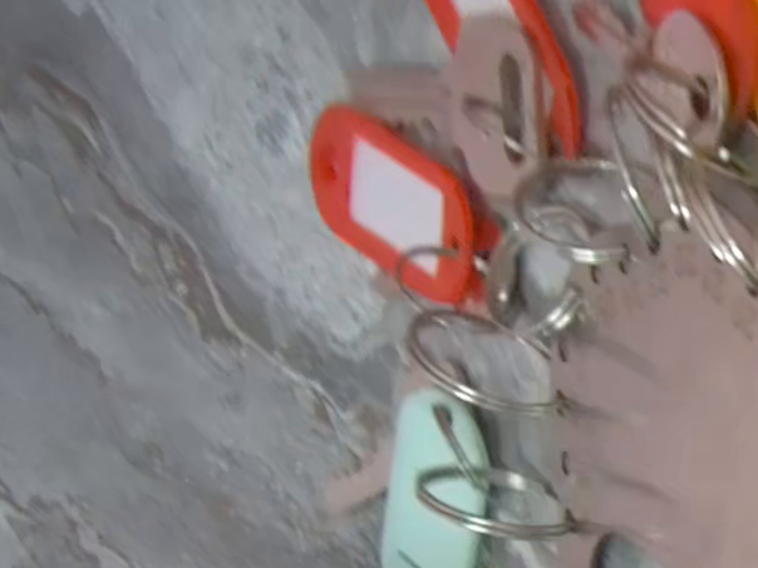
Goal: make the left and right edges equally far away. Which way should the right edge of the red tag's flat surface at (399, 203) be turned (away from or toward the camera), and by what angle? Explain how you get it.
Normal (right, down, forward): [-0.87, -0.08, -0.48]
Result: Turn it away from the camera by 60°
